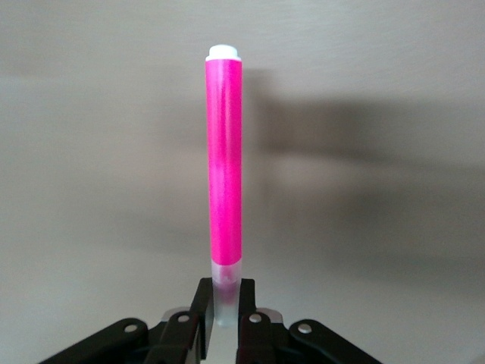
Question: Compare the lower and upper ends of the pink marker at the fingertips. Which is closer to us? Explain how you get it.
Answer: Ends: upper (223, 45); lower (227, 325)
Axis, lower to upper (right, down, forward): (0.01, -0.95, -0.30)
Result: upper

